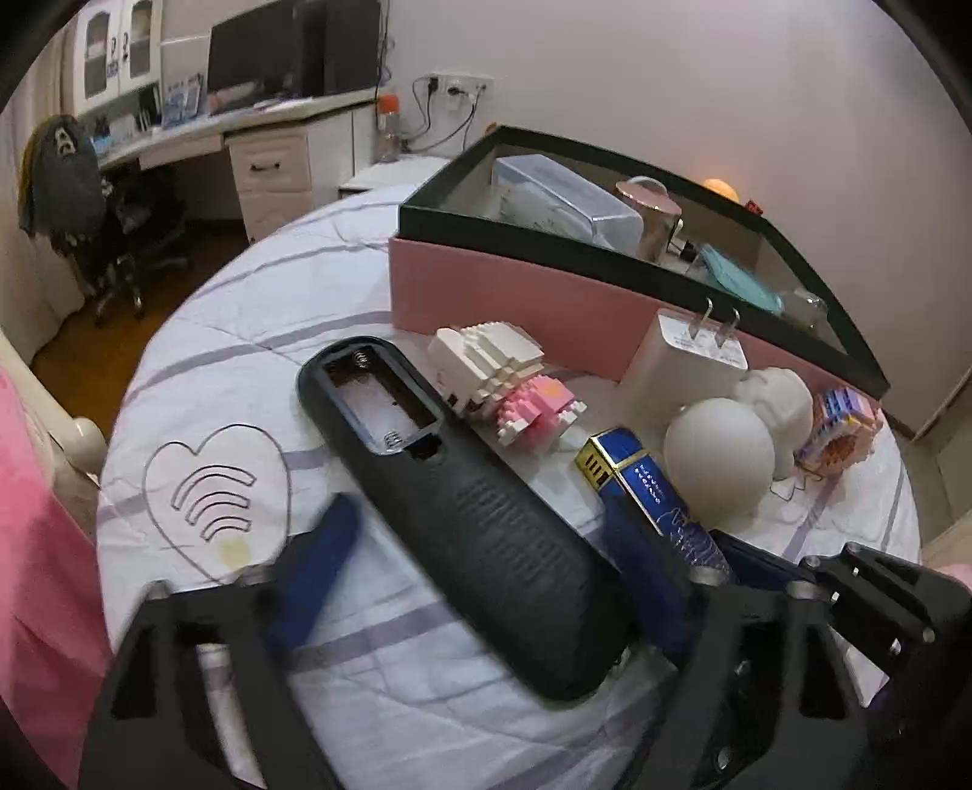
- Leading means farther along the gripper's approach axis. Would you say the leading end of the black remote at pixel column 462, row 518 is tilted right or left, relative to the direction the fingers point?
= left
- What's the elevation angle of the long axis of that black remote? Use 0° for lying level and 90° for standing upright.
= 1°
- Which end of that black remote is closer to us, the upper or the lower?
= the lower end
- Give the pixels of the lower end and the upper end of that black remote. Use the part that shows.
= column 613, row 674 and column 325, row 346
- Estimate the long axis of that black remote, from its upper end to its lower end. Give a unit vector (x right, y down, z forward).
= (0.66, 0.63, -0.42)
